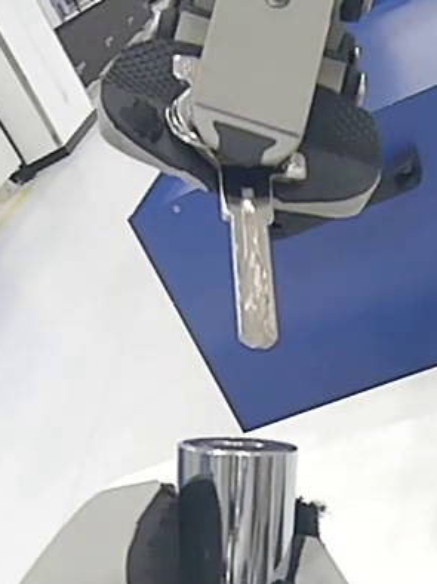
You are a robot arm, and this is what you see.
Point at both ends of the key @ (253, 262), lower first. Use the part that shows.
(257, 349) and (248, 169)
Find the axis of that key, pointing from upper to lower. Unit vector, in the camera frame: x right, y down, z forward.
[0.04, 0.90, -0.44]
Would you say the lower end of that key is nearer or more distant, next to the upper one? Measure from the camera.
Nearer.
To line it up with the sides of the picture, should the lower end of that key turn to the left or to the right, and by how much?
Turn it 3° to the left.
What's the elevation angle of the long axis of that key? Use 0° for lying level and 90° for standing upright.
39°.
